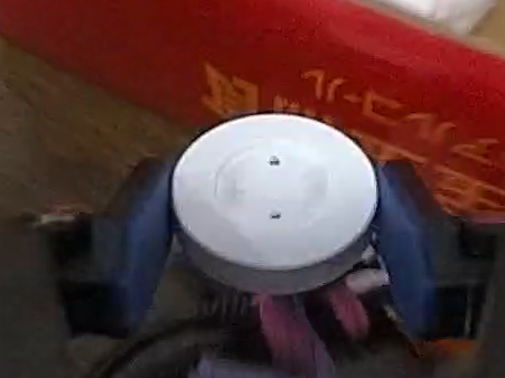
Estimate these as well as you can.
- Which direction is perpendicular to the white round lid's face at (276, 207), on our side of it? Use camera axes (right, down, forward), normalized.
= x=-0.08, y=-0.68, z=-0.73
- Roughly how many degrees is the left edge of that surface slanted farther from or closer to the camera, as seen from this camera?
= farther by 5°
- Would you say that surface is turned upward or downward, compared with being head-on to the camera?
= up
